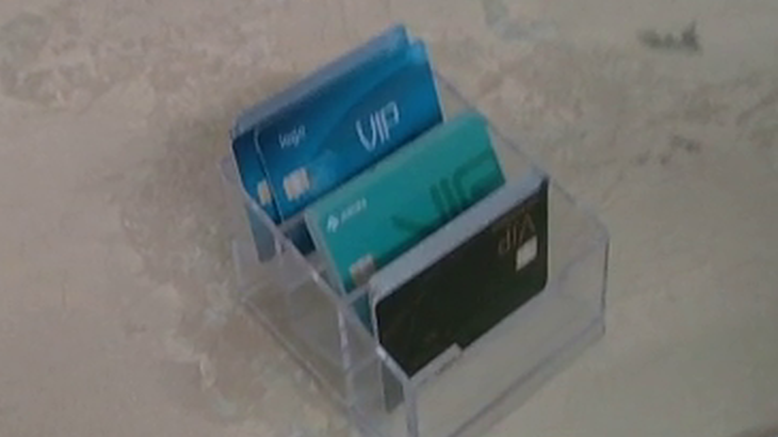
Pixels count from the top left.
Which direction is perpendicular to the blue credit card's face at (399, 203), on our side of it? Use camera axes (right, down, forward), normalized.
(0.63, 0.01, -0.78)

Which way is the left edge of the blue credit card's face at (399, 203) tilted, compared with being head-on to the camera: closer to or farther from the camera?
closer

